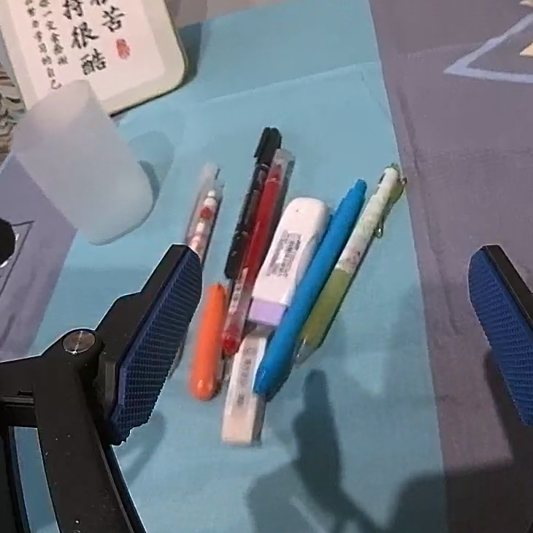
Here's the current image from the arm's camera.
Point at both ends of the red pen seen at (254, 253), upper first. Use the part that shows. (284, 150) and (226, 356)
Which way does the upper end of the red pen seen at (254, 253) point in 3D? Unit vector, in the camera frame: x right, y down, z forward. (0.22, -0.84, 0.50)
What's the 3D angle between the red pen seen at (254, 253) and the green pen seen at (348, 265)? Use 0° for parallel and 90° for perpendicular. 19 degrees
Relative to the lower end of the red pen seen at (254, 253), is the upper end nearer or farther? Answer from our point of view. farther
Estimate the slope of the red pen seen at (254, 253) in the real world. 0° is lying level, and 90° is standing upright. 1 degree
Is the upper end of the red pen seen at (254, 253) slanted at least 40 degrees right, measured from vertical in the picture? no
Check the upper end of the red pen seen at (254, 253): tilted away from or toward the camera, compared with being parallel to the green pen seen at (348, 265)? away from the camera
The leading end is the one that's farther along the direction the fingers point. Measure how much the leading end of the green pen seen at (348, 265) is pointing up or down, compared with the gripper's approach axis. up by 33 degrees
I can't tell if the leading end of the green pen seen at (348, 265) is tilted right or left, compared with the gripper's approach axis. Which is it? right
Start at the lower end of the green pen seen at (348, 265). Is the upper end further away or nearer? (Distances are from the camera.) further away
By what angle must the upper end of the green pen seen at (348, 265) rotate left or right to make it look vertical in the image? turn it left by 27 degrees
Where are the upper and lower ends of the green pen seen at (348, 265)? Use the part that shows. (398, 165) and (296, 363)
